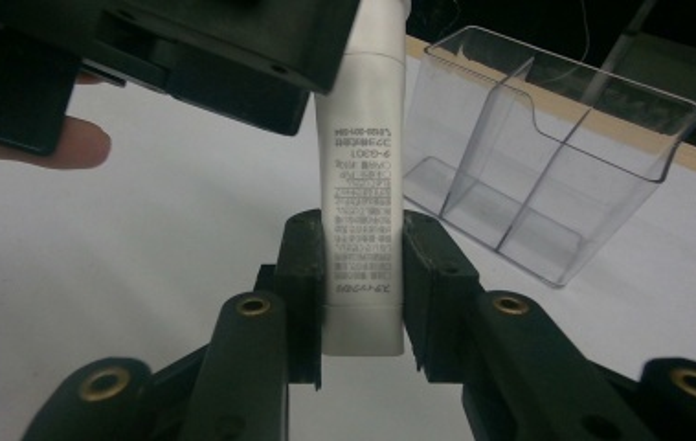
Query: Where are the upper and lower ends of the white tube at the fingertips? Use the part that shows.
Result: column 370, row 0 and column 357, row 357
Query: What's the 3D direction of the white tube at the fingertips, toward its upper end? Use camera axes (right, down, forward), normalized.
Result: (0.04, -1.00, -0.01)
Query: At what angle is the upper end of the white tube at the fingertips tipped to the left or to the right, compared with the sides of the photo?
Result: 2° right
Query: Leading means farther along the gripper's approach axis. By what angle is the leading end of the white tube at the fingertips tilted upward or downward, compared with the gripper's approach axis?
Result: 72° up
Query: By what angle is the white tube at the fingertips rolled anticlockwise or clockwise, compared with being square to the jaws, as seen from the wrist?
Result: 2° clockwise
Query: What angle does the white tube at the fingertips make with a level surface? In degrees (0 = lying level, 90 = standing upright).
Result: 44°
